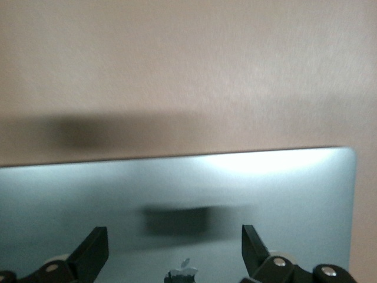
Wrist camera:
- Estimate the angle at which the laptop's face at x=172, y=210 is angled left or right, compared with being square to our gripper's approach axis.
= 4° right.
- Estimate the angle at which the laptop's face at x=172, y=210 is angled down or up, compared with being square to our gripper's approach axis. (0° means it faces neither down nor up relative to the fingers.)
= 4° down.
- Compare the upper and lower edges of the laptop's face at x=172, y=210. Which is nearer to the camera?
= The upper edge.
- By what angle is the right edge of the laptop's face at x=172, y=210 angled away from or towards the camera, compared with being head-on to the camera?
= 0°.
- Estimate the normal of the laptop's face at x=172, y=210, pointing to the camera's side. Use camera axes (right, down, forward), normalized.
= x=0.06, y=0.15, z=-0.99
